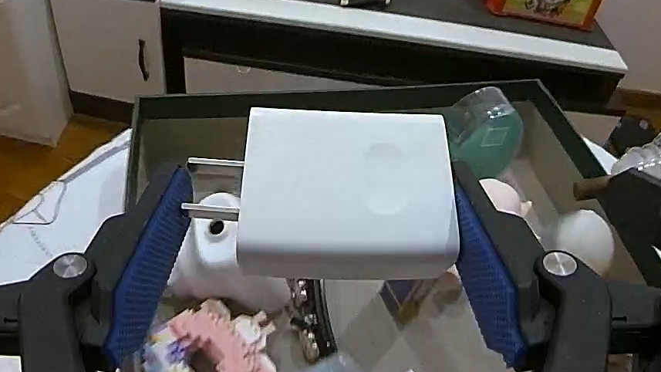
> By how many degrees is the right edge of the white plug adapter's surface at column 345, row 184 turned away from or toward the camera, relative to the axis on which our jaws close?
away by 3 deg
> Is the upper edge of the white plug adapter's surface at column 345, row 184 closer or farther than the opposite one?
farther
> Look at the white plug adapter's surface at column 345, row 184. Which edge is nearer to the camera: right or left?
left
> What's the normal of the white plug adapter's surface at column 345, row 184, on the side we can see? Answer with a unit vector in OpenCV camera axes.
x=0.11, y=-0.39, z=-0.91
